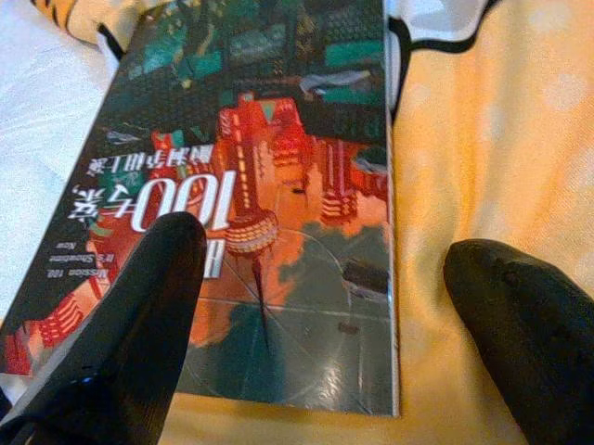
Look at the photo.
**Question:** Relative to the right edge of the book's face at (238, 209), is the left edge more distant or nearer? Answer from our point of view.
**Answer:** more distant

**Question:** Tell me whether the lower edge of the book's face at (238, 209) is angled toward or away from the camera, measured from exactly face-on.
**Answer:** toward

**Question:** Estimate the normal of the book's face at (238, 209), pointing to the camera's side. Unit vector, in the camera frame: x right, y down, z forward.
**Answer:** [-0.30, -0.42, -0.86]

